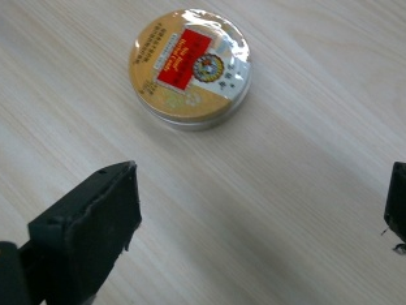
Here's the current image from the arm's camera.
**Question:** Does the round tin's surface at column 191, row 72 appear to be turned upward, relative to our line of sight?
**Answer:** Yes

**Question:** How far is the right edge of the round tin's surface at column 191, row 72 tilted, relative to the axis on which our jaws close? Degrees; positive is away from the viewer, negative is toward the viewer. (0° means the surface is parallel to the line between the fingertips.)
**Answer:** 0

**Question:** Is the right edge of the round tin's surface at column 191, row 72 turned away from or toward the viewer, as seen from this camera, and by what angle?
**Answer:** Toward the viewer by 9 degrees

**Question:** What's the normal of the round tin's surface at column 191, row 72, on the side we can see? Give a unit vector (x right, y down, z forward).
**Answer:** (-0.11, -0.26, -0.96)

